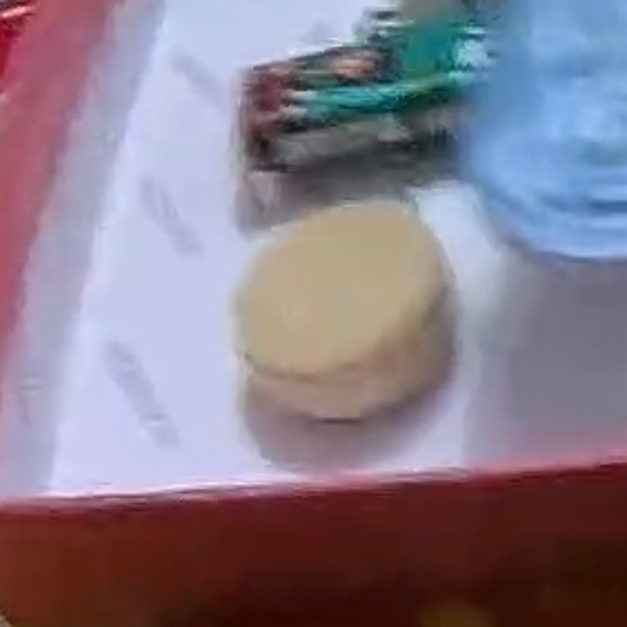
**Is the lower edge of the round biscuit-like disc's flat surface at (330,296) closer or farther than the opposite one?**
closer

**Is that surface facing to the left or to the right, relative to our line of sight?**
left

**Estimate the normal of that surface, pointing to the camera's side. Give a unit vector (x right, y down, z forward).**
(-0.36, -0.59, -0.72)

